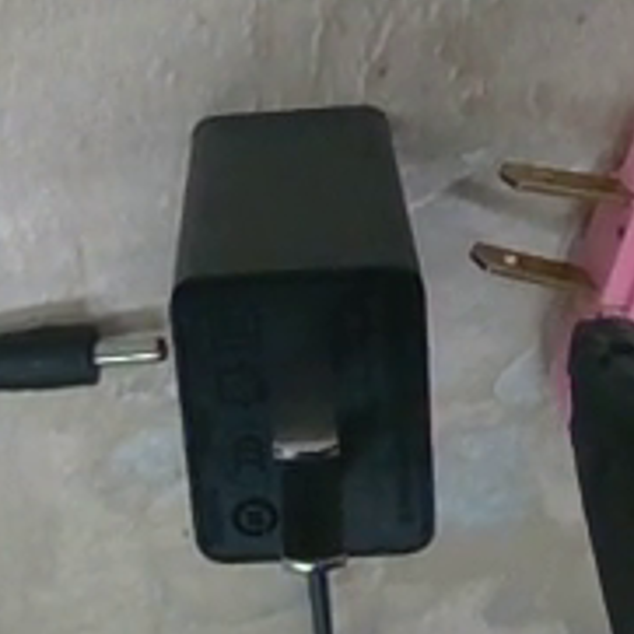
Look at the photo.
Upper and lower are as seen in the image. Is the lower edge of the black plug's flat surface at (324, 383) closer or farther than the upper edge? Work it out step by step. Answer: Normal (right, down, forward): (0.04, 0.44, -0.90)
Result: Farther
